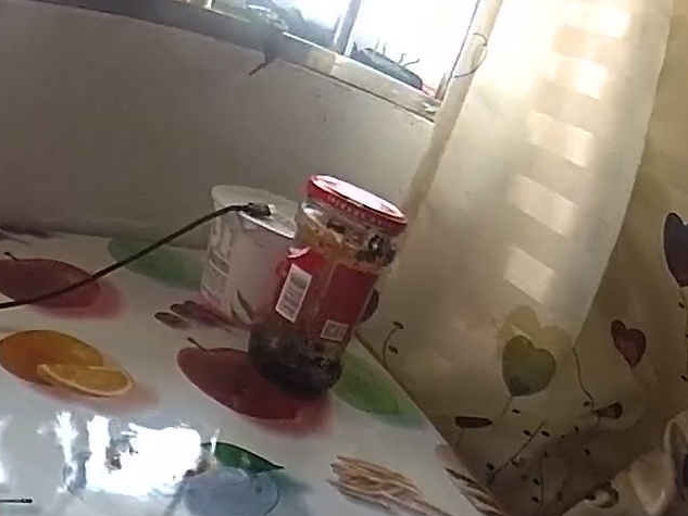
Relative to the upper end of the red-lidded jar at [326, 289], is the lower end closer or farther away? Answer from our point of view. Farther away
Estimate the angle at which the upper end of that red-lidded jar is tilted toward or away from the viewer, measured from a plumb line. Away by 2 deg
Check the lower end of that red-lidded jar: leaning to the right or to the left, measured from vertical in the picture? Left
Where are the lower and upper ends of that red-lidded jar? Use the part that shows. [285, 390] and [363, 189]
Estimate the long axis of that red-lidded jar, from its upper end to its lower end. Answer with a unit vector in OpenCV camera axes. (-0.37, 0.90, 0.21)
